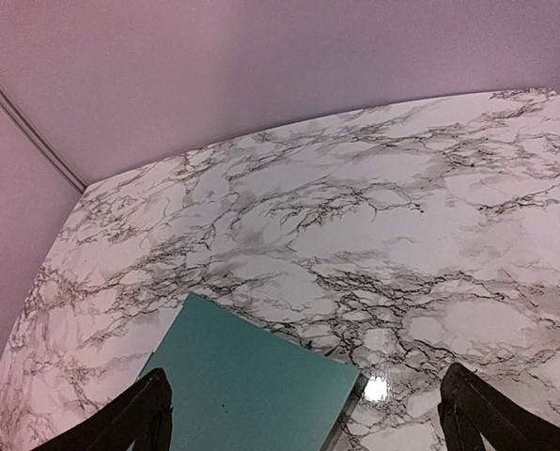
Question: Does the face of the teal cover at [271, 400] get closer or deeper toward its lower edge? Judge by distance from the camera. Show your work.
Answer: Normal (right, down, forward): [-0.54, -0.59, -0.61]
Result: closer

